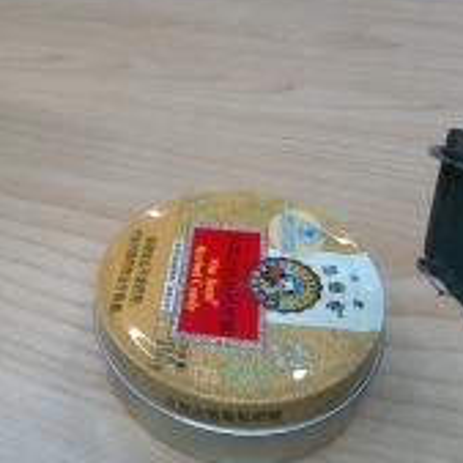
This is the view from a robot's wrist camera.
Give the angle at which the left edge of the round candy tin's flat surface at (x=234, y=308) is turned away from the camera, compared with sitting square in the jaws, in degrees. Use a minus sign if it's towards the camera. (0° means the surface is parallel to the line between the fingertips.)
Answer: 4
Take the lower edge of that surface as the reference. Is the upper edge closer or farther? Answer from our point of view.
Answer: Farther
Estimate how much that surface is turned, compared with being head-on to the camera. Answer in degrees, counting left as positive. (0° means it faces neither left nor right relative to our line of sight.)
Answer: -3
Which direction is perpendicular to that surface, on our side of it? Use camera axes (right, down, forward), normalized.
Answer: (0.03, -0.74, -0.67)
